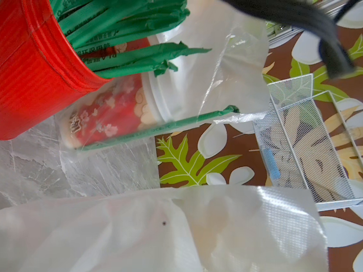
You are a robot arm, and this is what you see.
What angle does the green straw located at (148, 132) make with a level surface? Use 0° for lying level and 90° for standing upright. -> 85 deg
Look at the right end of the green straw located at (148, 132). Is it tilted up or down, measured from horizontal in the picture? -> up
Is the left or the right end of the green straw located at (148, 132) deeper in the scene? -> left
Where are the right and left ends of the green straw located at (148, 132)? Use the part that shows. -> (239, 108) and (78, 150)
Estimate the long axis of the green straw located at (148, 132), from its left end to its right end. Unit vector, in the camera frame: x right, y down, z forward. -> (0.96, -0.17, -0.22)
